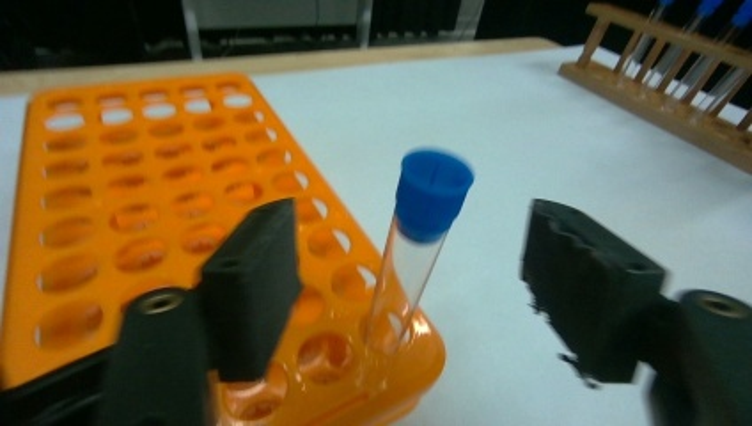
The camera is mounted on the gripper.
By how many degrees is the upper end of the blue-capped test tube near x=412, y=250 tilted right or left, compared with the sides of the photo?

18 degrees right

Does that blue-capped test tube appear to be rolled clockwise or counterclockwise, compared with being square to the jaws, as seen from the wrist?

Clockwise

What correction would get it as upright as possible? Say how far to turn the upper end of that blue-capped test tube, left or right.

Turn it 2 degrees left

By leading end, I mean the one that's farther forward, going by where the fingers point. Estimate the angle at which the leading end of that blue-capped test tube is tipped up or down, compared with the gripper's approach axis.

63 degrees down

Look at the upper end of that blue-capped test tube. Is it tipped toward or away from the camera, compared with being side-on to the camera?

Toward

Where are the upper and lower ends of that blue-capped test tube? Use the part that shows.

x=444, y=152 and x=379, y=351

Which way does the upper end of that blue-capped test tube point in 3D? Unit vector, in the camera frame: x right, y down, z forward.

(0.14, -0.71, -0.69)

